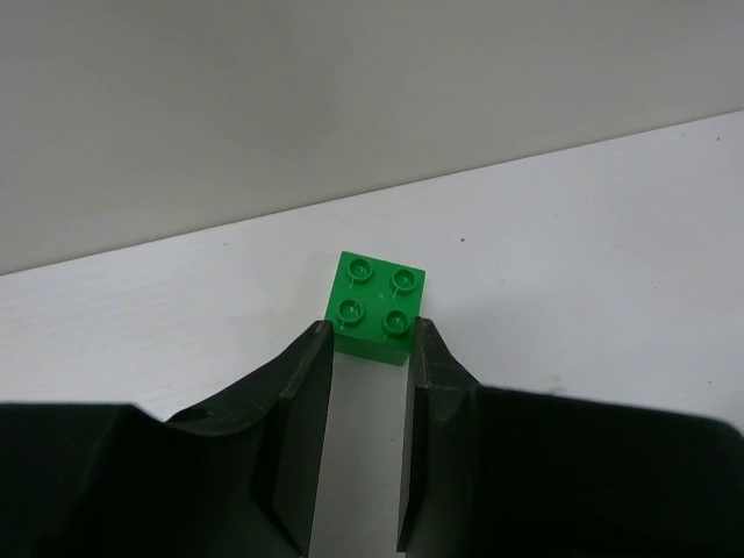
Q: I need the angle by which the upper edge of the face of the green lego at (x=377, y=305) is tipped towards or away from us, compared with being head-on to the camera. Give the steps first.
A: Normal (right, down, forward): x=0.11, y=-0.36, z=-0.93
Result: away from us by 18 degrees
